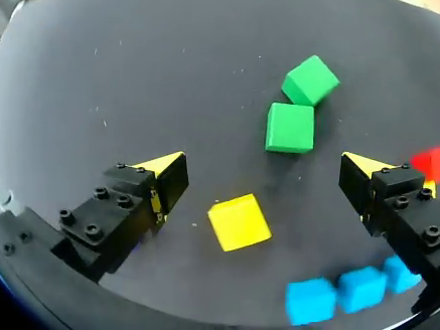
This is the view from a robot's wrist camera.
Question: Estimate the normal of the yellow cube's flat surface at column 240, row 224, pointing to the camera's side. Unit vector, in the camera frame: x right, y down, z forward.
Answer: (-0.10, -0.05, -0.99)

